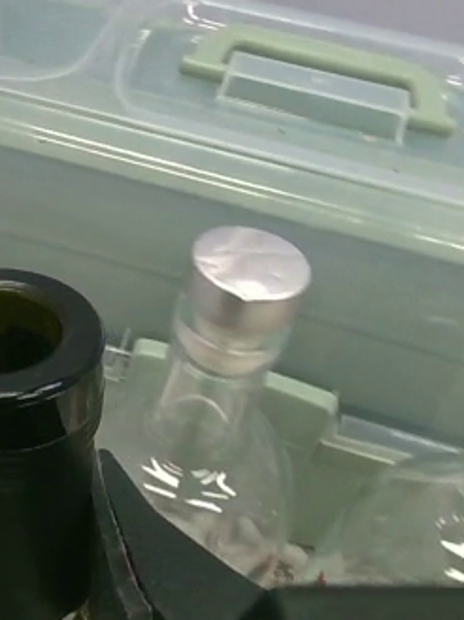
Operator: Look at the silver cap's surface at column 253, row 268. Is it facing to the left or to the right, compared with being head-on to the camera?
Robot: Right.
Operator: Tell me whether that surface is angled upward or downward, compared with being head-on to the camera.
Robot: Up.
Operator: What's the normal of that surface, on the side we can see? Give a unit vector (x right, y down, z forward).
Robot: (0.16, -0.65, -0.74)
